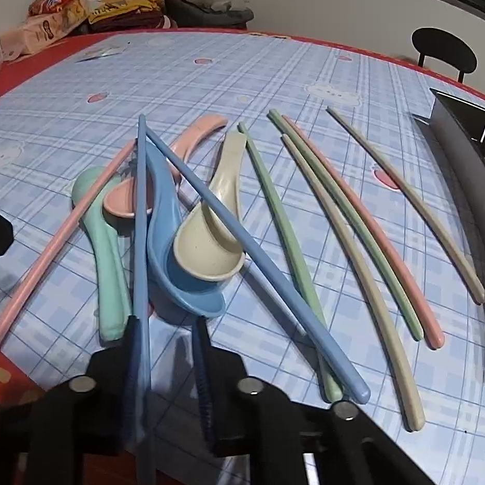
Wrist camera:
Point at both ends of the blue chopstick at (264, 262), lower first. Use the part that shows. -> (367, 401) and (148, 130)
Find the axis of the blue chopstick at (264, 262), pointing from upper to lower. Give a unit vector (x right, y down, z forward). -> [0.57, 0.68, -0.46]
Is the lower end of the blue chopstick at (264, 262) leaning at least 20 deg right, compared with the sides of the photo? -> Yes
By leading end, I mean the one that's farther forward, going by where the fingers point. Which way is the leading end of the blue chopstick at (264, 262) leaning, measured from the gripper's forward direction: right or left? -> Left
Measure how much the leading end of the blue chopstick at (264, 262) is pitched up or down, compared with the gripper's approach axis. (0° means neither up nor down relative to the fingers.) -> 35 deg up
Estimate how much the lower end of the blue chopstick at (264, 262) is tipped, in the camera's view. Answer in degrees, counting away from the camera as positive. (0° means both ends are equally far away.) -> -31
